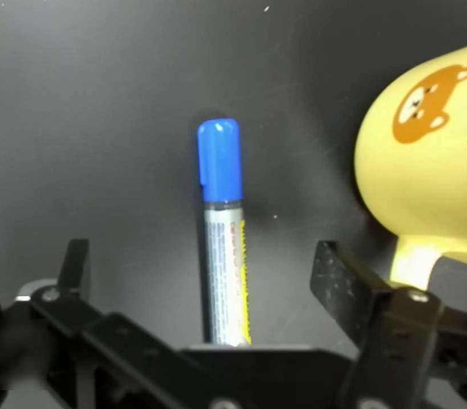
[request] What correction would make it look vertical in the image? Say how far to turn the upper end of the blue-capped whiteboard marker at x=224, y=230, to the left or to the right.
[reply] Turn it to the right by 3°
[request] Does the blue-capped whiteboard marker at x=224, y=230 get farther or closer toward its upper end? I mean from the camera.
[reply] Closer
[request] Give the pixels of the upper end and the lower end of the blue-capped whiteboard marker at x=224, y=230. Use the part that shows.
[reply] x=218, y=119 and x=231, y=345
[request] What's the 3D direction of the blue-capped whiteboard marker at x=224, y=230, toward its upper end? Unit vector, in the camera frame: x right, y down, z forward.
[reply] x=-0.06, y=-0.99, z=-0.11
